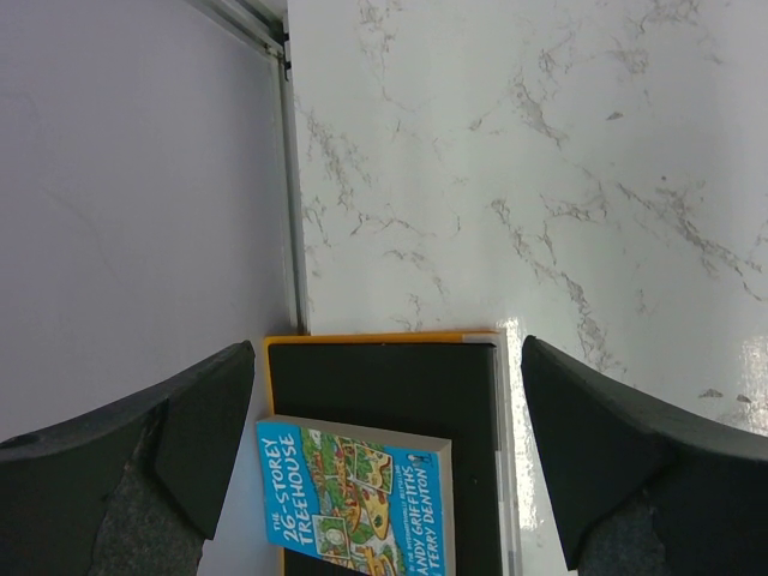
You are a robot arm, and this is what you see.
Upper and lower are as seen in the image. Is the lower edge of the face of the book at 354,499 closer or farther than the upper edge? Farther.
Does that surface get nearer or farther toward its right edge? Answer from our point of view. Nearer.
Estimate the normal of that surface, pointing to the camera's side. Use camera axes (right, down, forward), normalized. (-0.49, 0.10, -0.86)
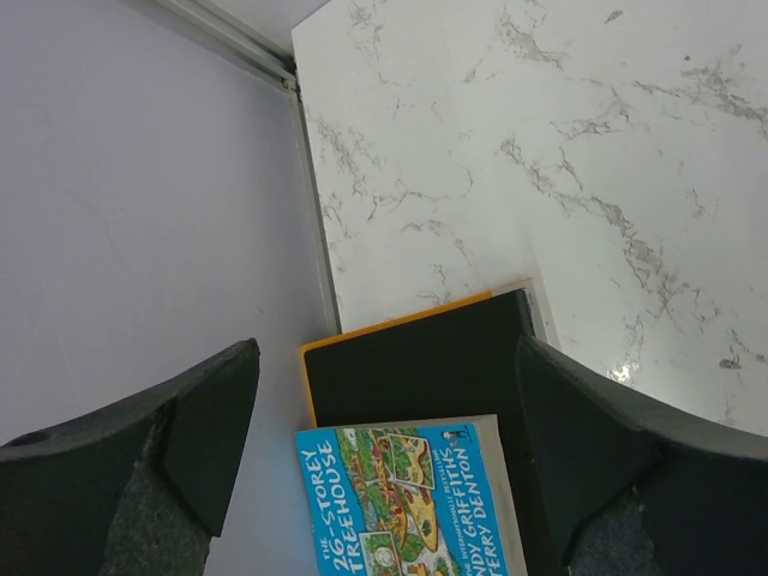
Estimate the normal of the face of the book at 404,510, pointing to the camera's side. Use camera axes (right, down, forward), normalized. (-0.66, 0.02, -0.75)
